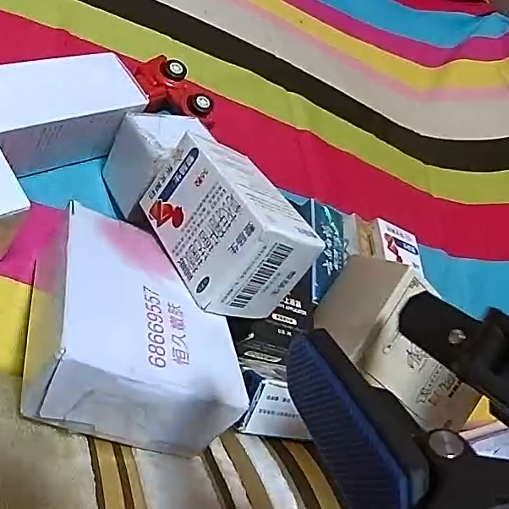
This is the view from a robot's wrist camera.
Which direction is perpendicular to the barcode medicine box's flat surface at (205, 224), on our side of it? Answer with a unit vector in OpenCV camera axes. [-0.57, -0.13, -0.81]
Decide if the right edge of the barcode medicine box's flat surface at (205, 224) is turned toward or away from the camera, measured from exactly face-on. toward the camera
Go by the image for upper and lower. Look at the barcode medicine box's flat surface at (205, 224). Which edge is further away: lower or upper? the upper edge
